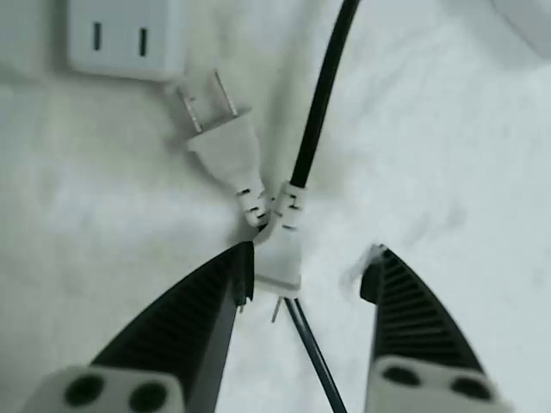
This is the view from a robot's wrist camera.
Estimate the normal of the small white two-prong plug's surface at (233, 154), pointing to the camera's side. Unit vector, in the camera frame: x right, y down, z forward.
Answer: x=0.09, y=0.30, z=-0.95
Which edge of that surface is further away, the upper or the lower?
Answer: lower
